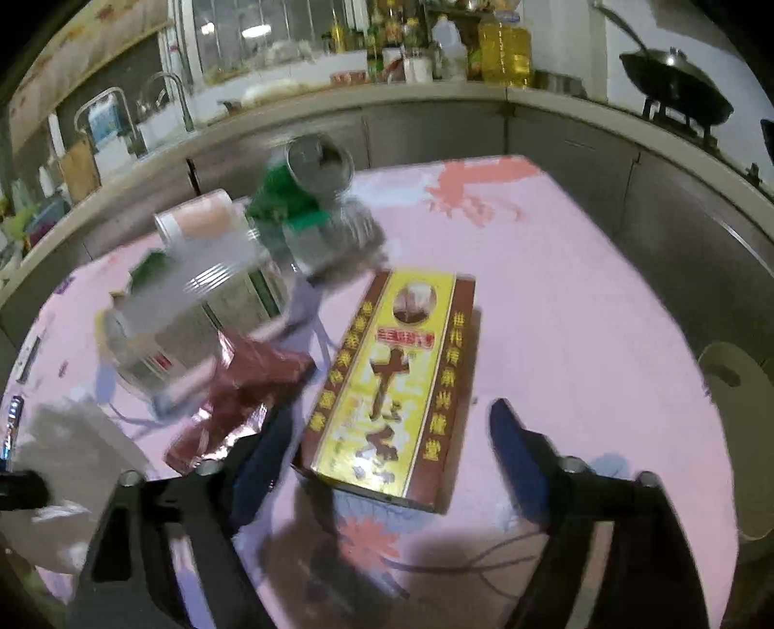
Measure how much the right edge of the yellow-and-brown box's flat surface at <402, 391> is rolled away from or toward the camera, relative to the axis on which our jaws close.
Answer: toward the camera by 6 degrees
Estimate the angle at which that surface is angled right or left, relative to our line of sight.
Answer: left by 4 degrees
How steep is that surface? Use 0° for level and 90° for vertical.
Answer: 2 degrees
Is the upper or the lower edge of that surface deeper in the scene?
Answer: the upper edge
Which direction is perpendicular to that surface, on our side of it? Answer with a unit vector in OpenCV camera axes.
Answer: (-0.10, -0.68, -0.73)
